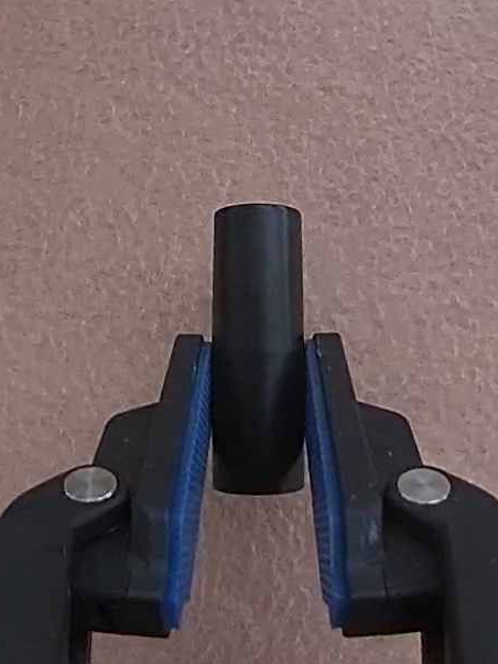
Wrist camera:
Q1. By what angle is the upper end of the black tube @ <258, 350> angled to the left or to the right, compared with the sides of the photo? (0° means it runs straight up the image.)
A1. 1 deg left.

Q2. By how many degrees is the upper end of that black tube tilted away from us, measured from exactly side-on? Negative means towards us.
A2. 5

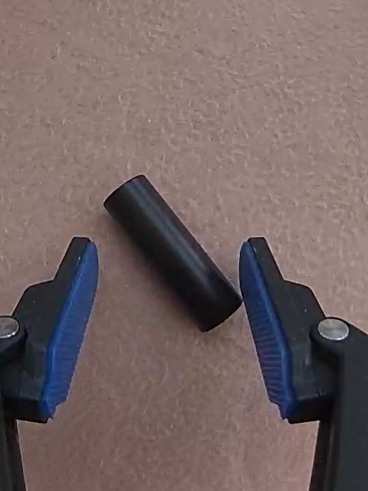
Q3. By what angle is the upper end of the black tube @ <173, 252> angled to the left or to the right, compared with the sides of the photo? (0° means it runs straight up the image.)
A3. 38 deg left.

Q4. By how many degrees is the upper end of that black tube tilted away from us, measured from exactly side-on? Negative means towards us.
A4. 0

